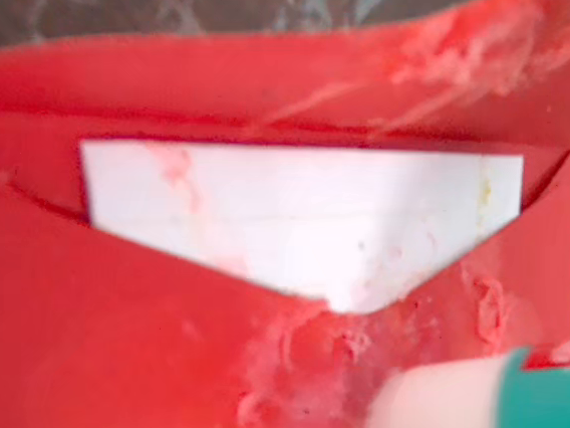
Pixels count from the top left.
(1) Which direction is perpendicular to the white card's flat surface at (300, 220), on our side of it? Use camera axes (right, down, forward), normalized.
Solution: x=0.55, y=-0.10, z=-0.83
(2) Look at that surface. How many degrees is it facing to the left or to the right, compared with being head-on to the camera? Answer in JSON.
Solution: {"direction": "right", "degrees": 35}
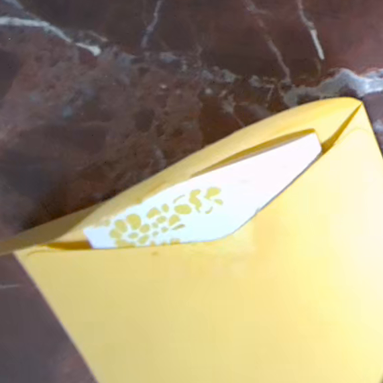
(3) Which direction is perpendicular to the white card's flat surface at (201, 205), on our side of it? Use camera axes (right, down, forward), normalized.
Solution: x=-0.30, y=0.54, z=-0.79
